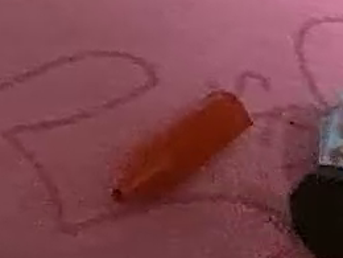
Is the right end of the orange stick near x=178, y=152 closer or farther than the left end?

farther

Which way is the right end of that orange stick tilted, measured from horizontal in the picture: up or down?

up

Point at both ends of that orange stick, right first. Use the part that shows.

x=243, y=106 and x=112, y=196

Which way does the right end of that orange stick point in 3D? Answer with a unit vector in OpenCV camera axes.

x=0.61, y=-0.38, z=0.69

